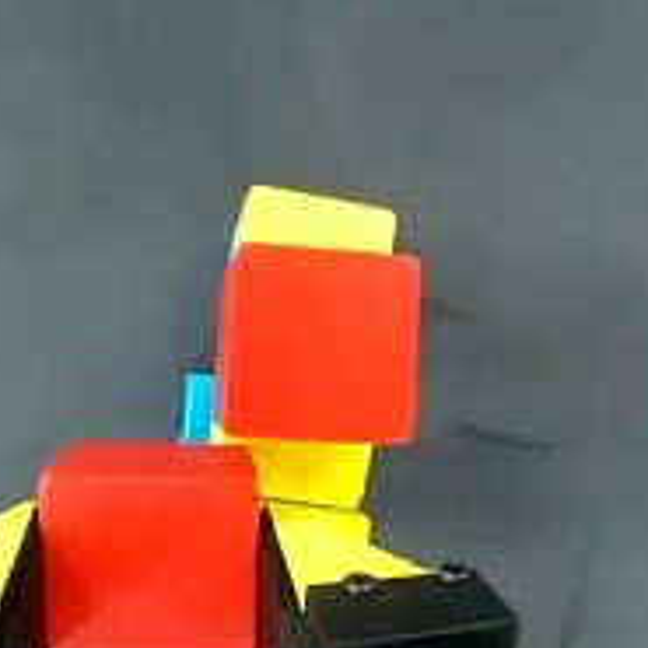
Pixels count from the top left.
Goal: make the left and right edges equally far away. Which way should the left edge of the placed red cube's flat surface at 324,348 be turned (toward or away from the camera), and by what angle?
turn it 10 degrees away from the camera
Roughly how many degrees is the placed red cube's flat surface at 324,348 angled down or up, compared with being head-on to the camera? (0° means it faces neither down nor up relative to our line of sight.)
3 degrees up
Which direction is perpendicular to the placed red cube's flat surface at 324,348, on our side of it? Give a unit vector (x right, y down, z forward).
(0.16, -0.08, -0.98)
